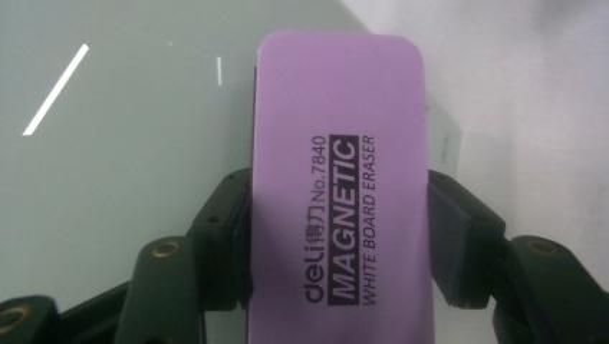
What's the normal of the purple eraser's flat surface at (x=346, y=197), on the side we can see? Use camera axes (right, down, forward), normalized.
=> [0.07, -0.17, -0.98]
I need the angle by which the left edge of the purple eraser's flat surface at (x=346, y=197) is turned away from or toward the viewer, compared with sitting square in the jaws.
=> Toward the viewer by 4 degrees
